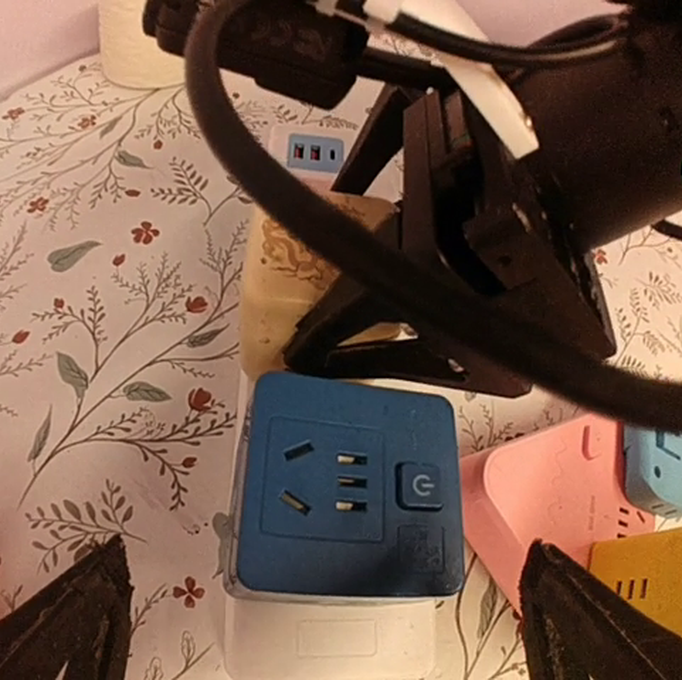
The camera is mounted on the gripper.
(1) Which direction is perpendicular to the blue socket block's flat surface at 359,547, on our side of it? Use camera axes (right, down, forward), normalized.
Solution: x=0.22, y=-0.49, z=-0.85
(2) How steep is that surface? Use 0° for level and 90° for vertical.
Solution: 2 degrees.
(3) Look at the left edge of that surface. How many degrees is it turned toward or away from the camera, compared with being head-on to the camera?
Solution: Toward by 15 degrees.
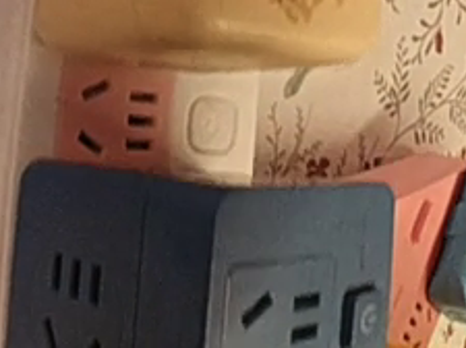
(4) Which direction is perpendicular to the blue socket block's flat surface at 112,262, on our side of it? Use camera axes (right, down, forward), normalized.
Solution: x=-0.68, y=-0.03, z=-0.73
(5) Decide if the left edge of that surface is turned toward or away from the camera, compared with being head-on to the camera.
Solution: Away.
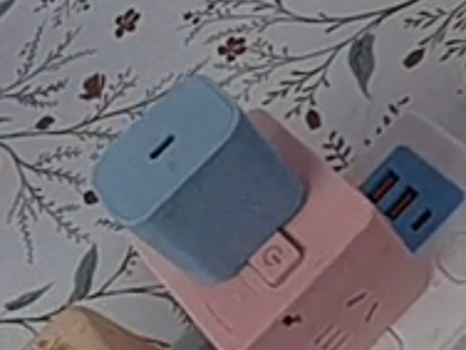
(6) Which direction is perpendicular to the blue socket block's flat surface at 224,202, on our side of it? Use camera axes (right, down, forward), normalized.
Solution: x=0.53, y=0.51, z=-0.68
